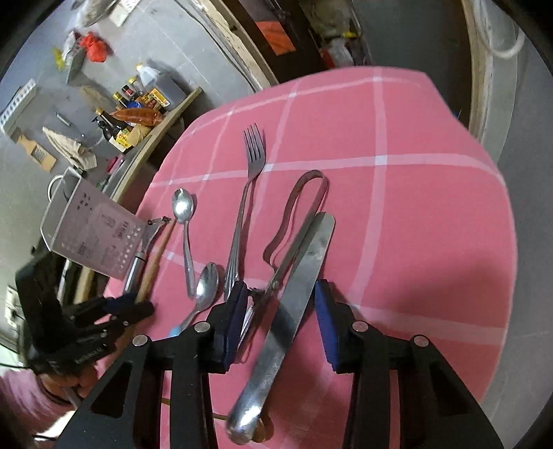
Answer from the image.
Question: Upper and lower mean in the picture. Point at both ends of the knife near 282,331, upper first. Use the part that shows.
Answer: 325,212 and 231,441

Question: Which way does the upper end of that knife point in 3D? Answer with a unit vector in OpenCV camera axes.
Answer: x=0.36, y=-0.86, z=0.36

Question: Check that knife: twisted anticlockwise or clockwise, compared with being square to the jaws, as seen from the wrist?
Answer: Clockwise

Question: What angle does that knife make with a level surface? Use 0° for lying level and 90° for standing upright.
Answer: 2°

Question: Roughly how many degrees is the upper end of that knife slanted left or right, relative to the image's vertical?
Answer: 22° right

